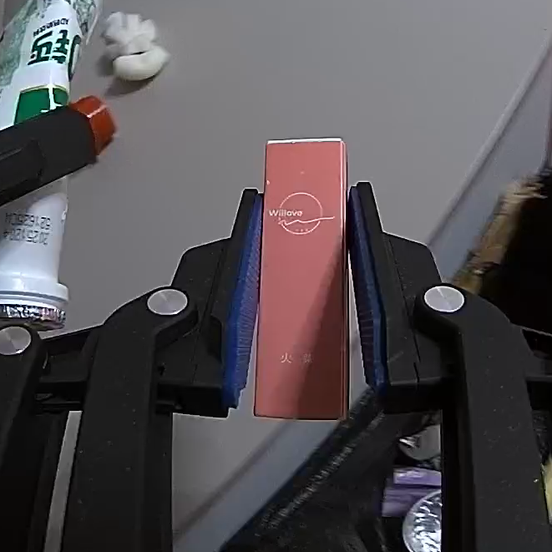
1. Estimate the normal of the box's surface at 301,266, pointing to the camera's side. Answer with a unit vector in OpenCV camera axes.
x=-0.16, y=-0.19, z=-0.97
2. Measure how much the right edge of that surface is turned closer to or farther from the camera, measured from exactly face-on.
6° closer.
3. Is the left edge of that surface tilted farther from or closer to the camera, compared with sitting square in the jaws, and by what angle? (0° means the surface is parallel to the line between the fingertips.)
6° farther.
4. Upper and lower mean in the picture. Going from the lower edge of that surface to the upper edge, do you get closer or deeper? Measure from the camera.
Deeper.
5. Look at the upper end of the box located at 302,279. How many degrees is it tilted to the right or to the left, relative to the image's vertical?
4° right.
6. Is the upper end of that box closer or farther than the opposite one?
Farther.
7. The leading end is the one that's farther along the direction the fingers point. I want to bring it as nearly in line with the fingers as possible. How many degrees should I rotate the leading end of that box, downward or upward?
Turn it 43° down.
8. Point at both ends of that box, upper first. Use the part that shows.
312,138 and 293,418
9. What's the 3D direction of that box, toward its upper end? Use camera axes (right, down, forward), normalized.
x=0.08, y=-0.98, z=0.17
